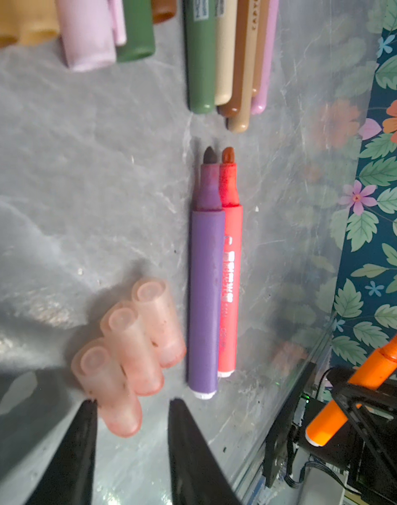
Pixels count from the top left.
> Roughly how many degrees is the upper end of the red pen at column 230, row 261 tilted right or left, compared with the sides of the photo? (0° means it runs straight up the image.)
1 deg right.
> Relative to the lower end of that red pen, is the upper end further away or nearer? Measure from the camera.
Nearer.
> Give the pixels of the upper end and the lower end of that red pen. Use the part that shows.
column 231, row 147 and column 229, row 378
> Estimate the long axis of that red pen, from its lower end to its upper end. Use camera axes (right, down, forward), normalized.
(-0.02, -0.95, -0.30)
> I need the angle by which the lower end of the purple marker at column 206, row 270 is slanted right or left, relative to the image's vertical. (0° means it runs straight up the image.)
2 deg left.
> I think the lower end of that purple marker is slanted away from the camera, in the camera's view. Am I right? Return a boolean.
True
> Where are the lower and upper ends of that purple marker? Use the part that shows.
column 201, row 398 and column 211, row 146
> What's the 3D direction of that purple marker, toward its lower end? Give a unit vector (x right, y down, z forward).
(-0.03, 0.97, 0.25)
